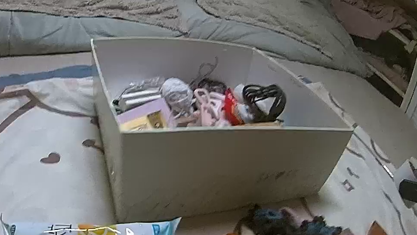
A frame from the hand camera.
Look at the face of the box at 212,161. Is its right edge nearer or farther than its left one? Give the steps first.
Normal (right, down, forward): (0.41, 0.54, -0.74)
Result: farther

